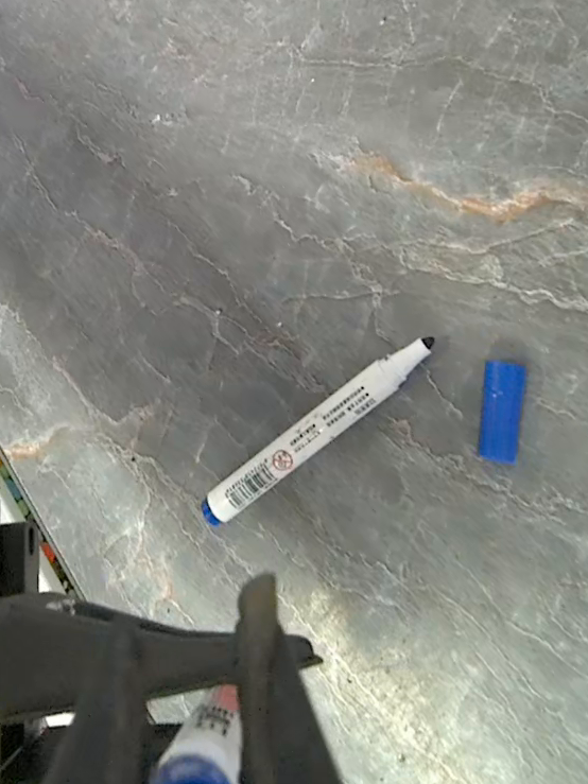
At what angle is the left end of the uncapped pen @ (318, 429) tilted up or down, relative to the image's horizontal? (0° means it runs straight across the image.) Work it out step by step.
Ends: left (206, 517); right (431, 340)
Result: 38 degrees down.
